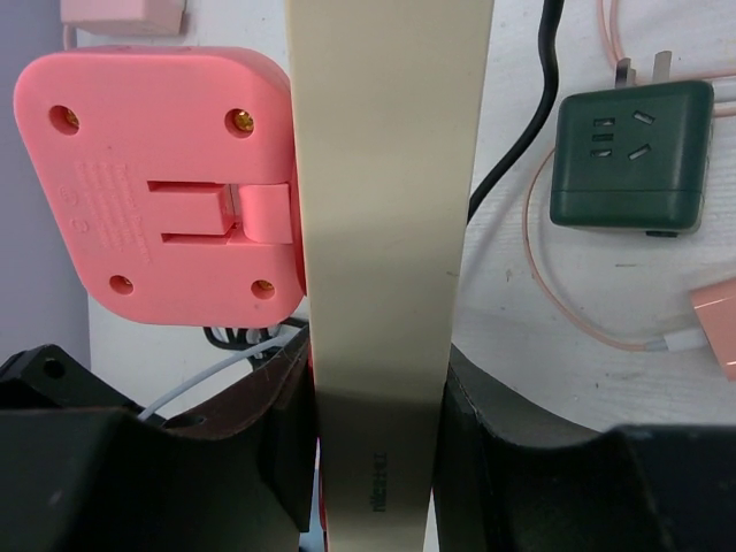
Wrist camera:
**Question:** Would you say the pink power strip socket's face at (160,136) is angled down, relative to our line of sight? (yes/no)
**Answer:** yes

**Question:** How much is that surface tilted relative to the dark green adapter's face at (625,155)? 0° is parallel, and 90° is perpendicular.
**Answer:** 45 degrees

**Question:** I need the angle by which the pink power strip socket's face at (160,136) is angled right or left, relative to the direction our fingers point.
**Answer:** left by 2 degrees

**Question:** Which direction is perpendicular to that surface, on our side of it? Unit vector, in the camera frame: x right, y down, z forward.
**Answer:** x=-0.06, y=0.51, z=-0.86

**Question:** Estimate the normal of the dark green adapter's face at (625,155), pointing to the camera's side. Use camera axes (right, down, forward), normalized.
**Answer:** x=-0.65, y=0.02, z=-0.76

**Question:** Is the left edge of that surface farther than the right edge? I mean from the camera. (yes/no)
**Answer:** yes

